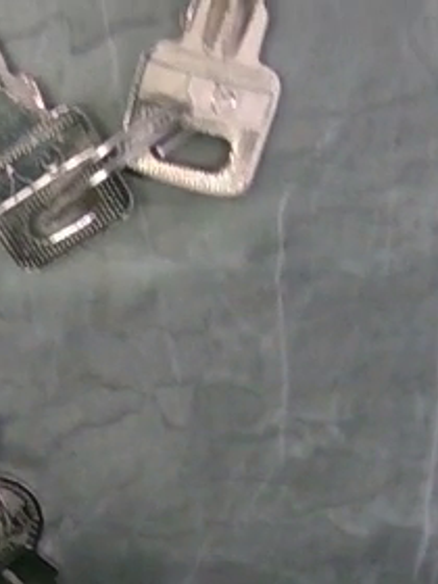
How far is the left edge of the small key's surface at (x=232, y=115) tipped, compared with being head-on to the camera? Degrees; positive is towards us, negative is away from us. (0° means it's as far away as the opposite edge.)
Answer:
10
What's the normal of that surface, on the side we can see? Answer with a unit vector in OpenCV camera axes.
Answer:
(0.16, 0.20, -0.97)
